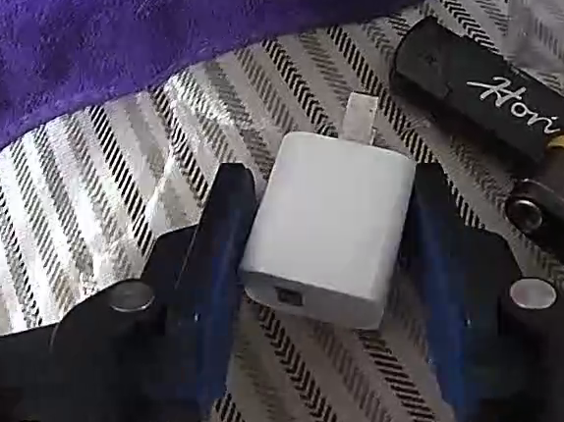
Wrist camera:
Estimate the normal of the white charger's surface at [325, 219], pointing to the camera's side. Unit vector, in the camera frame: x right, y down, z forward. x=-0.05, y=-0.29, z=-0.96
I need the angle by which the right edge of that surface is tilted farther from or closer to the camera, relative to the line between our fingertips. 0°
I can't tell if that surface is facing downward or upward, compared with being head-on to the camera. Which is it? Upward
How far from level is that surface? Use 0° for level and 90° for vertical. 3°
